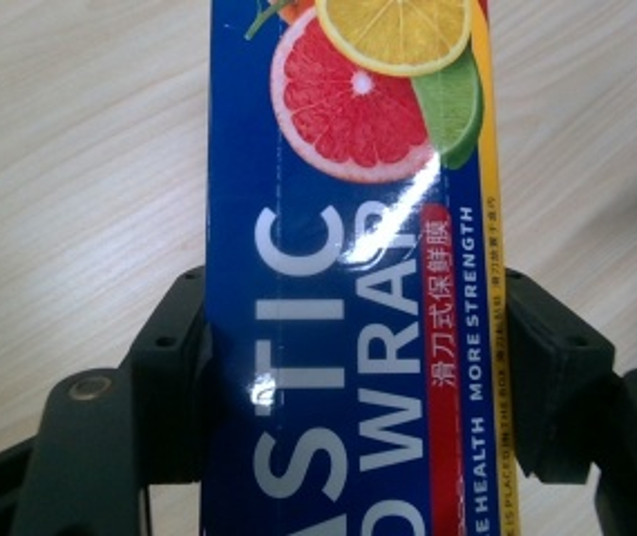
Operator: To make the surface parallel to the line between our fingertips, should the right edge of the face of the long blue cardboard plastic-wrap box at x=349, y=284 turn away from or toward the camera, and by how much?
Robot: Turn it toward the camera by 2 deg
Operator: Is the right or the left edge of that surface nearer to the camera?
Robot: Left
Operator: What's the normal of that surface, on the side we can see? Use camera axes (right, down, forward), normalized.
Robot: [0.08, -0.14, -0.99]
